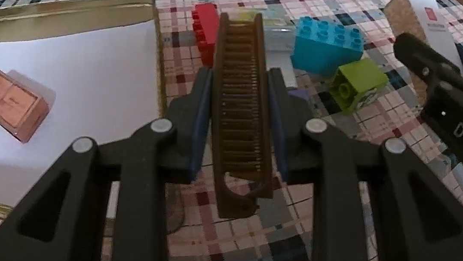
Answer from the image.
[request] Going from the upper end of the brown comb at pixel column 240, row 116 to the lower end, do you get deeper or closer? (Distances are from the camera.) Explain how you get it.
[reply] Ends: lower column 247, row 219; upper column 234, row 11
Axis, upper to lower (right, down, forward): x=0.04, y=0.97, z=-0.23
Result: Closer.
